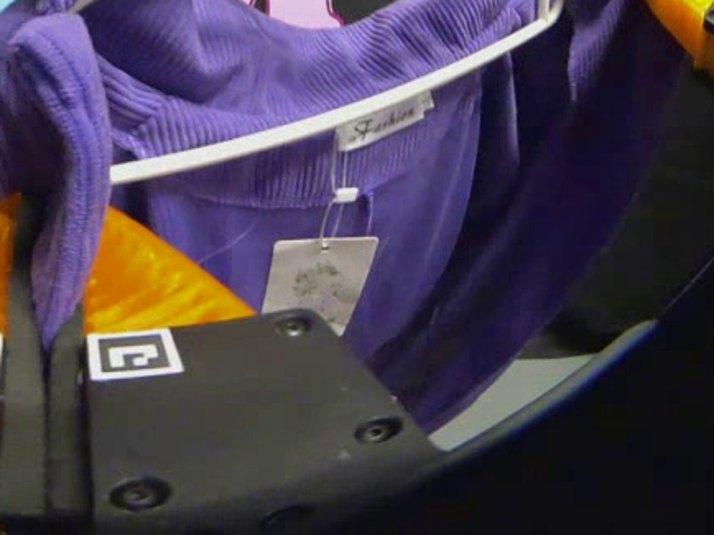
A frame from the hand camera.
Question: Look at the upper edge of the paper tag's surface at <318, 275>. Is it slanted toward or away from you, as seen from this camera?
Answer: toward me

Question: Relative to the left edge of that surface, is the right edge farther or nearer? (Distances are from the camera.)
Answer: farther

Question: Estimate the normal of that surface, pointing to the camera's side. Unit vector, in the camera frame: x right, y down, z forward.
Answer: [0.44, 0.58, -0.69]

